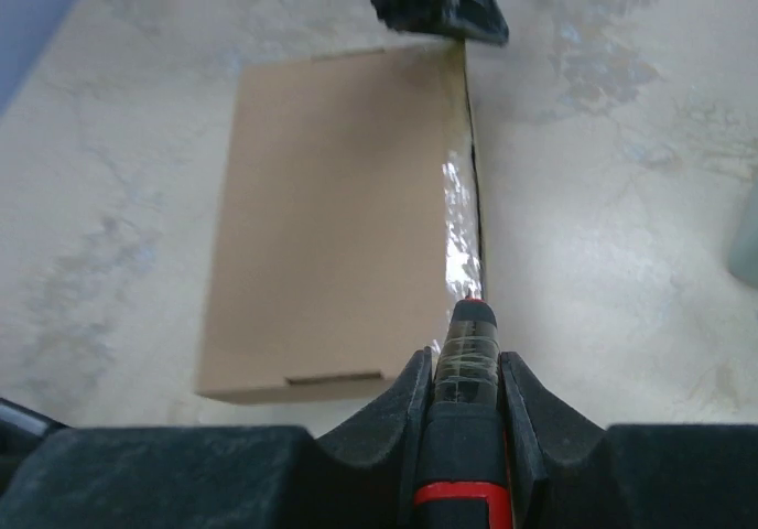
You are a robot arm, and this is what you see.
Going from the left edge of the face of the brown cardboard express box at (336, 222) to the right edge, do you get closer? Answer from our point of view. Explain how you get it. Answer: Normal (right, down, forward): x=-0.31, y=-0.37, z=-0.87
Result: yes
